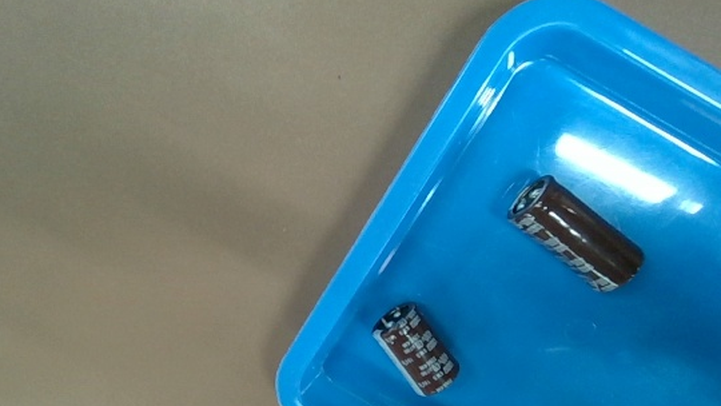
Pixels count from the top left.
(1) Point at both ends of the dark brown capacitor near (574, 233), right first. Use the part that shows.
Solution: (628, 280) and (524, 189)
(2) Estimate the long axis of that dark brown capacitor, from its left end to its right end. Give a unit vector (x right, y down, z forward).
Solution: x=0.76, y=0.65, z=0.06
